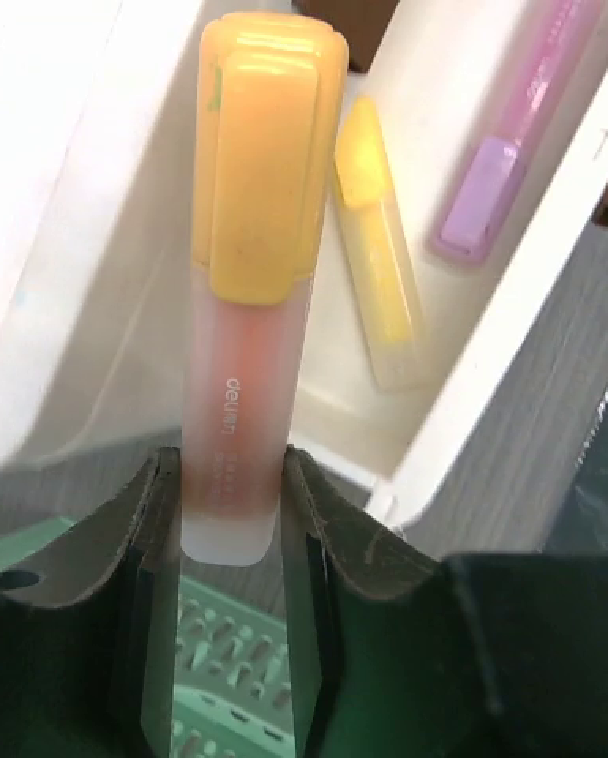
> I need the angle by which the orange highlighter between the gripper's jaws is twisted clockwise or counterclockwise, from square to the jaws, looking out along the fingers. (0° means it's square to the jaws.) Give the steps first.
Ends: upper (277, 14); lower (218, 564)
Axis, lower to upper (right, down, forward): (0.15, -0.84, -0.52)
Fingers: (-0.07, -0.77, 0.64)
Result: CW by 5°
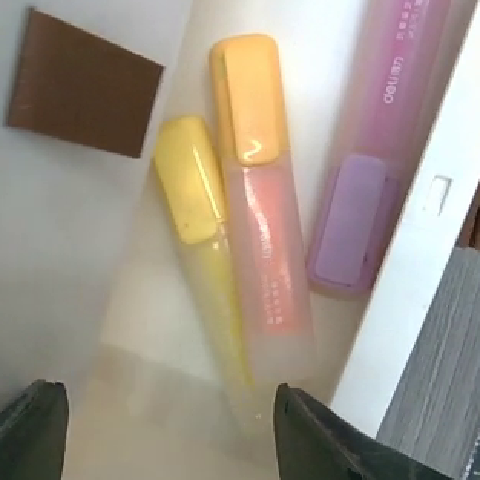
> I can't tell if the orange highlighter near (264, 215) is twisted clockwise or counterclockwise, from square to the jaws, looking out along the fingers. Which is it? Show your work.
Ends: upper (241, 36); lower (285, 381)
Axis, lower to upper (right, down, forward): (-0.14, -0.98, -0.13)
Fingers: (-0.07, -0.68, 0.73)
Result: CCW
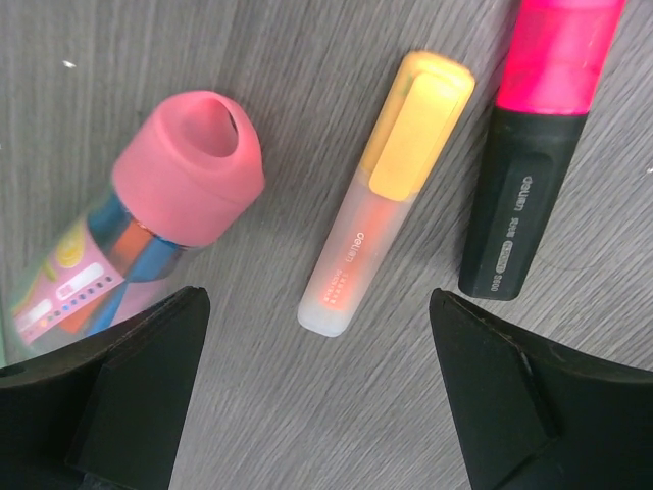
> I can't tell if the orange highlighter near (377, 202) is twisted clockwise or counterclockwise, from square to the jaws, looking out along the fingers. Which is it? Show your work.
Ends: upper (444, 56); lower (316, 334)
Axis, lower to upper (right, down, forward): (0.32, -0.77, -0.55)
Fingers: (-0.01, -0.77, 0.64)
Result: CW
